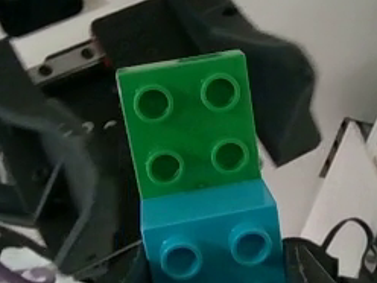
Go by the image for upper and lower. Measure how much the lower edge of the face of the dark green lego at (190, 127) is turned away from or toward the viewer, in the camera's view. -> 7° away
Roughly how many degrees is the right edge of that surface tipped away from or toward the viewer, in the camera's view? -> 1° away
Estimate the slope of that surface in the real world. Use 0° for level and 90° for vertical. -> 87°
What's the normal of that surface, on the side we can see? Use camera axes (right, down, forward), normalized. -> x=0.01, y=0.14, z=-0.99
